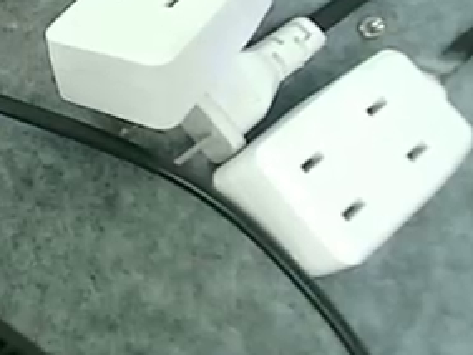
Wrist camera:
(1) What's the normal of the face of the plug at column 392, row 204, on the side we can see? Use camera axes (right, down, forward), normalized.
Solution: x=0.36, y=-0.21, z=-0.91
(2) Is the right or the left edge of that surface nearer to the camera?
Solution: the left edge
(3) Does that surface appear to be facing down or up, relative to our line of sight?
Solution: up
